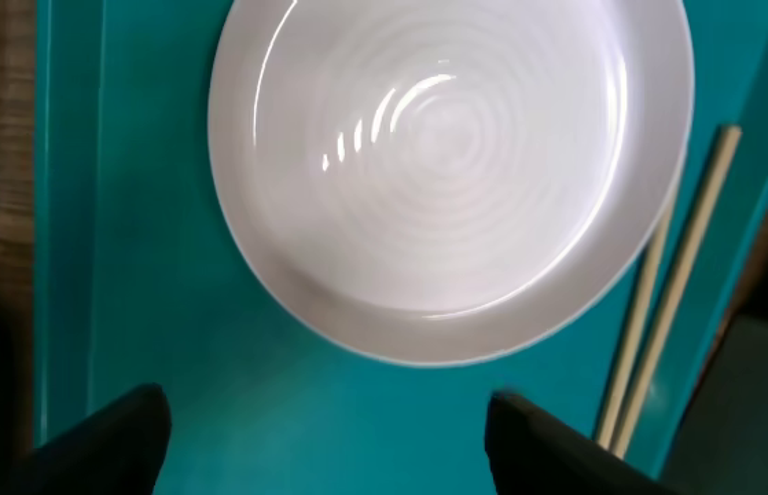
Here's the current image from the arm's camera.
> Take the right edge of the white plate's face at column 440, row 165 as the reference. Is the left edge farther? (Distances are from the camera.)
no
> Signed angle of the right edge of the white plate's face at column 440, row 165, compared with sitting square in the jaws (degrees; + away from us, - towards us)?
8
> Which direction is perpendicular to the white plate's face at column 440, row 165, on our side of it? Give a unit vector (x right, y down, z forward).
[0.25, 0.22, -0.94]
